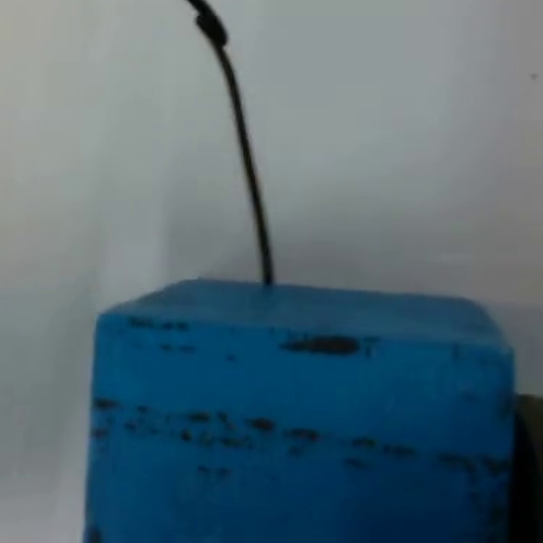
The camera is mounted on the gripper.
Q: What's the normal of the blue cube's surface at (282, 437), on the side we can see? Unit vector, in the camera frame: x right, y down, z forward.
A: (-0.15, -0.01, -0.99)
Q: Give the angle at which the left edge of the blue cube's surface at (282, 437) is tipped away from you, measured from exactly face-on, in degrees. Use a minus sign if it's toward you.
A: 8
